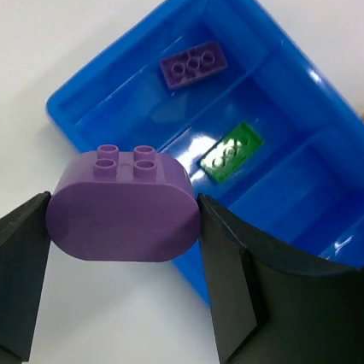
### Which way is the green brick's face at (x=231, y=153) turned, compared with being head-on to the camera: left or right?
Right

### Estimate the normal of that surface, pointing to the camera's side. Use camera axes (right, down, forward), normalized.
x=0.08, y=0.04, z=-1.00

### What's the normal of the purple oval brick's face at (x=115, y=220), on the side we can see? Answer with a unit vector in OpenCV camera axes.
x=0.13, y=0.43, z=-0.89

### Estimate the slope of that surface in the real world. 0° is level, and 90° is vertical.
26 degrees

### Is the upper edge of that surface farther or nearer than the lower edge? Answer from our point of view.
Nearer

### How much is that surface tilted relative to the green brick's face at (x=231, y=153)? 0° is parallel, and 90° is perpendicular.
23 degrees

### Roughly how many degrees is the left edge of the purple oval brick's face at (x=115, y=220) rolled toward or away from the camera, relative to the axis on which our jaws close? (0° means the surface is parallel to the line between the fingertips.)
1 degree toward

